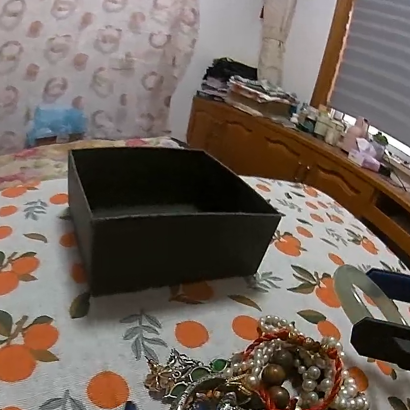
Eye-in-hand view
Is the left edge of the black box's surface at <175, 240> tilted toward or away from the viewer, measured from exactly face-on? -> toward
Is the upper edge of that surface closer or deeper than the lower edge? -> closer
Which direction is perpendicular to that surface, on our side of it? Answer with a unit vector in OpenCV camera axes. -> (0.43, 0.50, -0.75)
